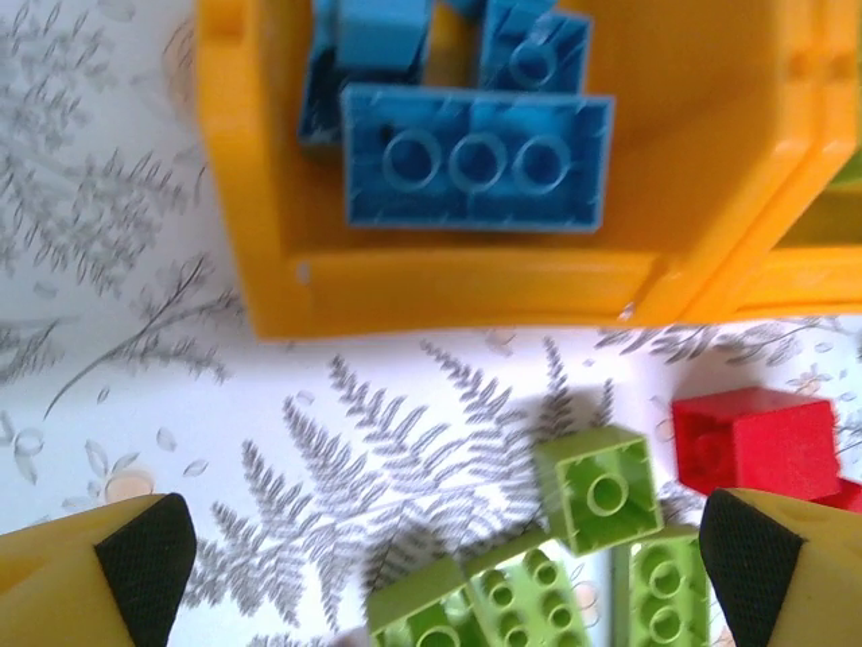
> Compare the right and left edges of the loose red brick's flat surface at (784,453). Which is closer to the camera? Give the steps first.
Normal (right, down, forward): x=0.19, y=0.01, z=-0.98
Result: Left.
